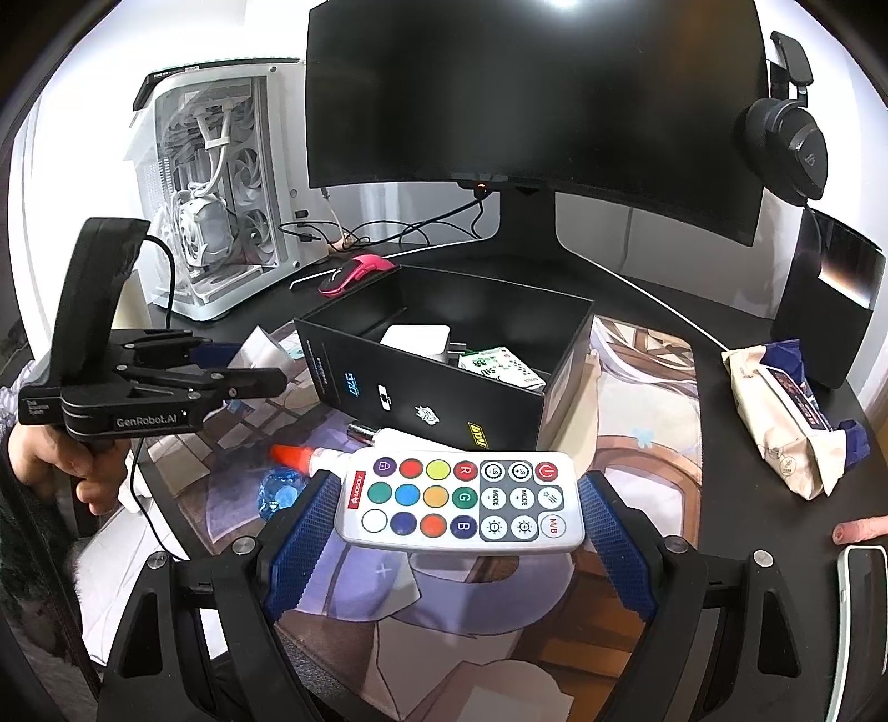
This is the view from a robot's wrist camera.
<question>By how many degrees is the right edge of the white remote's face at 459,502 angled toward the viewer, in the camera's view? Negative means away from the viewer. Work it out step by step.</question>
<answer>Normal (right, down, forward): x=-0.03, y=-0.77, z=-0.64
Result: 0</answer>
